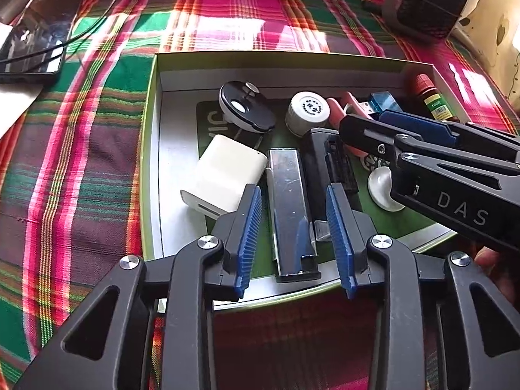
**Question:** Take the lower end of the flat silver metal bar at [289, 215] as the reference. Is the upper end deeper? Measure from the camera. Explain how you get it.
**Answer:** Ends: upper [281, 147]; lower [298, 281]
Axis, lower to upper (right, down, forward): [-0.07, -0.92, 0.38]
Result: Yes

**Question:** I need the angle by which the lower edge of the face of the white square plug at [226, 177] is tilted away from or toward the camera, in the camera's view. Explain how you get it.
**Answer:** Normal (right, down, forward): [0.15, -0.41, -0.90]
Result: Toward by 28°

